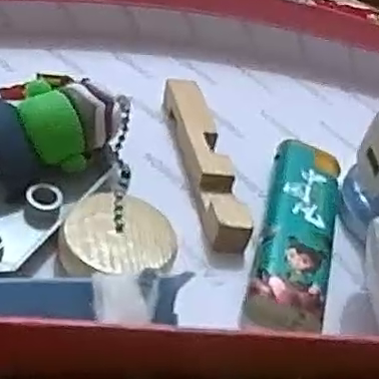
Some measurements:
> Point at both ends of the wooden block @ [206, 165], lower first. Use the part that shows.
[234, 253] and [174, 78]
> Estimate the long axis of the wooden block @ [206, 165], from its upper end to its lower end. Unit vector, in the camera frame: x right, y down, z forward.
[0.19, 0.71, -0.68]
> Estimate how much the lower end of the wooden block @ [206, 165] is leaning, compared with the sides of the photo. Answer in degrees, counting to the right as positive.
19
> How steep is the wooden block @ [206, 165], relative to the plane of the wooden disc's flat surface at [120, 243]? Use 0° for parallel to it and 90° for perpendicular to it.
1 deg.
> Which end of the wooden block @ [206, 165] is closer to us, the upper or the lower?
Lower.
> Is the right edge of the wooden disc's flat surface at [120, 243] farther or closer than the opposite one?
Farther.
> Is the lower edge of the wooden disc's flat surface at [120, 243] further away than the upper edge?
No.
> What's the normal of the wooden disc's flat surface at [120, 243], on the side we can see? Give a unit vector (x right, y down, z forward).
[0.26, -0.72, -0.64]
